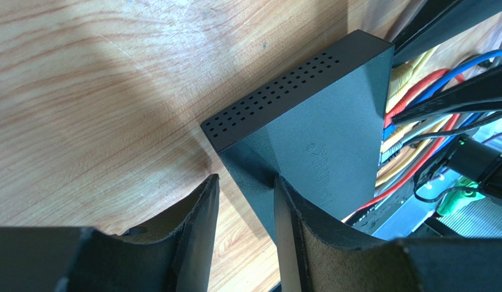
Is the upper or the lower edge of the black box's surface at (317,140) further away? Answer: lower
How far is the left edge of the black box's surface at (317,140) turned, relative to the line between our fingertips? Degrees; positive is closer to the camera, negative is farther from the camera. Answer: 27
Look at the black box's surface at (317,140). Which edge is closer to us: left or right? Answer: left
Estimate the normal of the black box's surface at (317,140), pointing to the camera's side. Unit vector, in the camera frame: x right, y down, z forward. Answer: [0.45, 0.57, -0.69]
